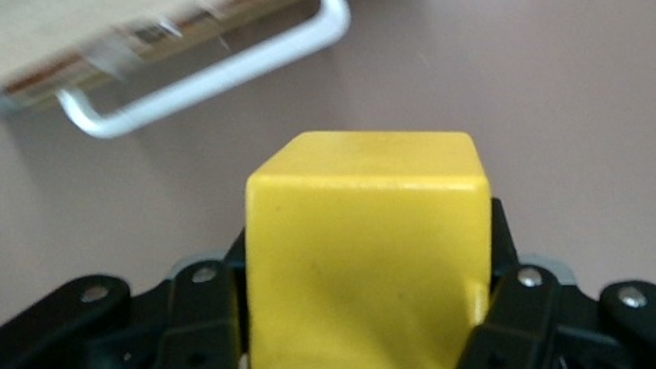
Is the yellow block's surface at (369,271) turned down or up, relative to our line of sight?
down
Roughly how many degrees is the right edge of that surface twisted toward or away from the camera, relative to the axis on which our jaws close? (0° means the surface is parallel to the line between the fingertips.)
away by 1°
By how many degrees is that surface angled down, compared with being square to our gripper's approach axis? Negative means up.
-8
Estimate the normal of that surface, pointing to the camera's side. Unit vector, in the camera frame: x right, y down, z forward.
x=-0.14, y=0.25, z=-0.96
